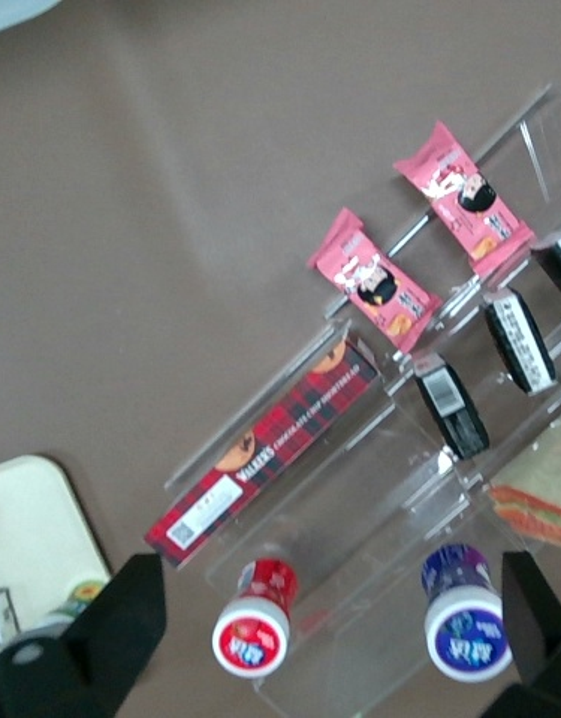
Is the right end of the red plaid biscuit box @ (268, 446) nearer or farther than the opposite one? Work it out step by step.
Ends: right (368, 350); left (157, 552)
Axis, left to right (right, down, forward): [0.69, -0.69, -0.23]
Result: nearer
